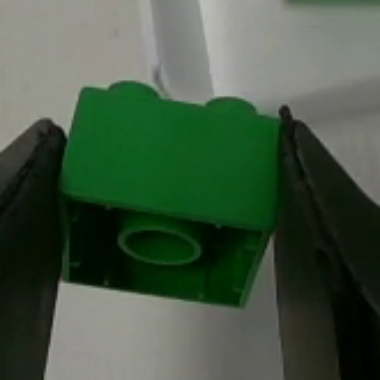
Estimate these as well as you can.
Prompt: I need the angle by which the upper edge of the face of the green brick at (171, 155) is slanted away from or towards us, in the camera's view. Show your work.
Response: Normal (right, down, forward): [0.07, -0.29, -0.95]
Result: 19° away

